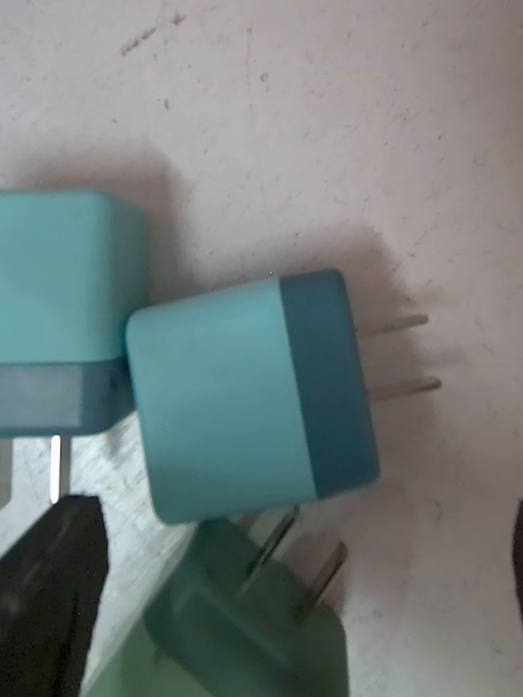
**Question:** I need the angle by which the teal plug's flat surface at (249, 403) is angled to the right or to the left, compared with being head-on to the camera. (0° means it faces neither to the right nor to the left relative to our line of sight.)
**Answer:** left by 9 degrees

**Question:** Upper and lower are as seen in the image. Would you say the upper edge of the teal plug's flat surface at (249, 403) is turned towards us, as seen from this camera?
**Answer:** yes

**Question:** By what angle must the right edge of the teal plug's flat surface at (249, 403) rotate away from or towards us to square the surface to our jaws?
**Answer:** turn it away from us by 1 degree

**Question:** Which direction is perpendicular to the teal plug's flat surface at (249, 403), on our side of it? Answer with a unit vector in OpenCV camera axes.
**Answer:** x=-0.14, y=0.14, z=-0.98

